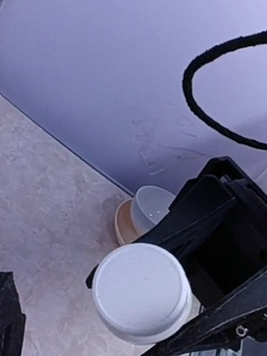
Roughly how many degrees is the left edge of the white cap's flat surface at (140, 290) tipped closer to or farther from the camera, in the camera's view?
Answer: Farther by 4°
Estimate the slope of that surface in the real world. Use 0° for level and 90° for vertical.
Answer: 46°
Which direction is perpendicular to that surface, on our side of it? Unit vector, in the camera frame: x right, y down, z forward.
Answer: (-0.09, -0.43, -0.90)
